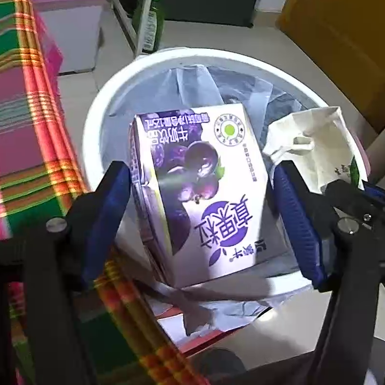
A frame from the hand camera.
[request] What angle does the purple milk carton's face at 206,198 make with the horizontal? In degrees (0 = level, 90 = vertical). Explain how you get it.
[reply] Normal (right, down, forward): (0.19, -0.01, -0.98)
Up: (0.23, -0.45, -0.86)
Result: 27°
